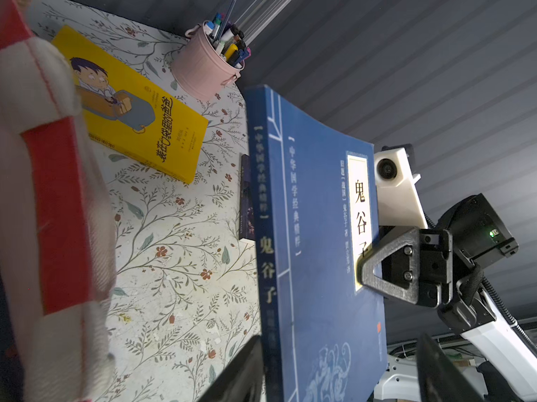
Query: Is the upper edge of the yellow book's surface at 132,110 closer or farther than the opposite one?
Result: farther
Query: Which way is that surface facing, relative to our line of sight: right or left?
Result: right
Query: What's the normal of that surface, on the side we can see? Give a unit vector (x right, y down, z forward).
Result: x=0.67, y=-0.36, z=-0.65
